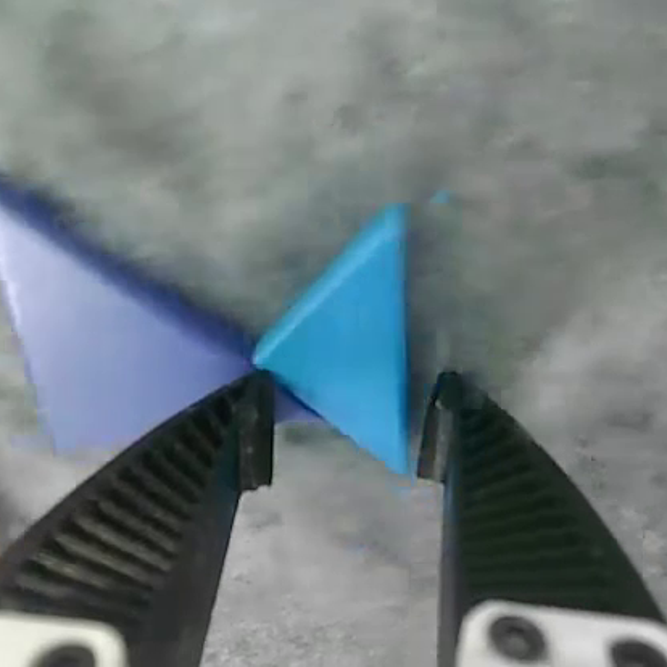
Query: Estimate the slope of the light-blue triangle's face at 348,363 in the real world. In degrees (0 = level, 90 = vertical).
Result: 7 deg
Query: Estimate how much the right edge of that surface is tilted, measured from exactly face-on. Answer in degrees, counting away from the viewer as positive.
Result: 0
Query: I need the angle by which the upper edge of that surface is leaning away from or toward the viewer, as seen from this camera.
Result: 24 deg toward
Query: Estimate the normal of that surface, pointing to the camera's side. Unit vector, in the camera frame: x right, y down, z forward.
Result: x=-0.02, y=0.36, z=-0.93
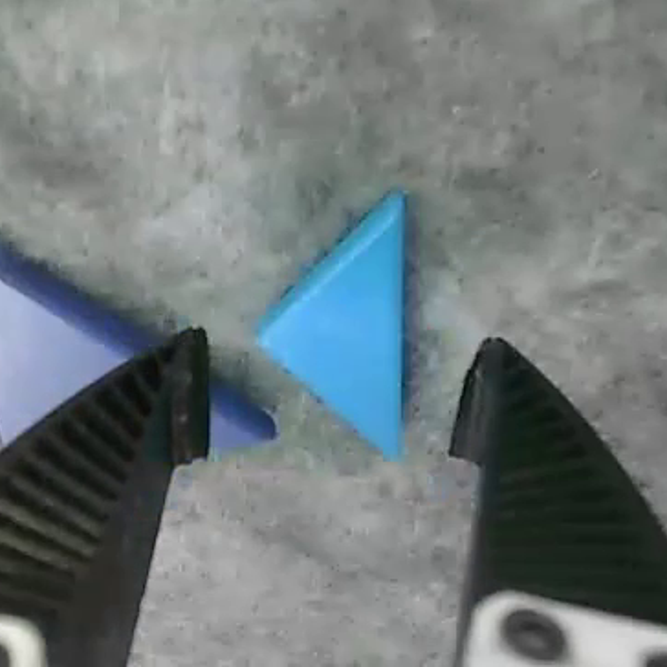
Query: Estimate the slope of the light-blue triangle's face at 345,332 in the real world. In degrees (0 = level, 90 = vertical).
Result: 2 deg
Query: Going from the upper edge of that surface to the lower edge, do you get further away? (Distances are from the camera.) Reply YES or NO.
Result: YES
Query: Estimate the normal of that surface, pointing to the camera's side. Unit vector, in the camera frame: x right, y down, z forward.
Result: x=0.04, y=0.51, z=-0.86
